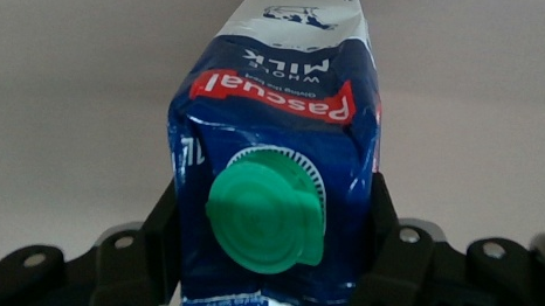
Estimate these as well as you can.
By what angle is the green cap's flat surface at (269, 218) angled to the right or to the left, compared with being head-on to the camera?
14° left
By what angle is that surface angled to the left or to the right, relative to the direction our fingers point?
9° left
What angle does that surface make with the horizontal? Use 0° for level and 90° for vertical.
15°
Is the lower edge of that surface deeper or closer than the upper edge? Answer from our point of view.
Deeper
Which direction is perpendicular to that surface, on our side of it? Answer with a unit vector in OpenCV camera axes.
(-0.21, 0.36, -0.91)
